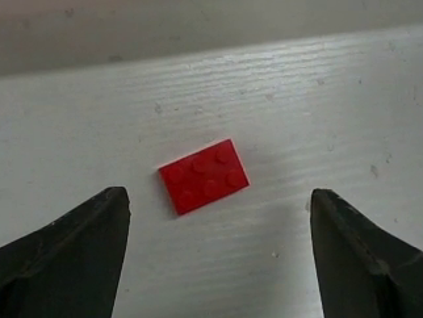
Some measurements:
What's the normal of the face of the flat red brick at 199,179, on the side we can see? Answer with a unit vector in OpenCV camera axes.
x=0.08, y=-0.05, z=-1.00
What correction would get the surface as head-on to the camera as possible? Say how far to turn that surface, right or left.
turn it left by 3°
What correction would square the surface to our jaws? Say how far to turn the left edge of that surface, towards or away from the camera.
turn it away from the camera by 9°
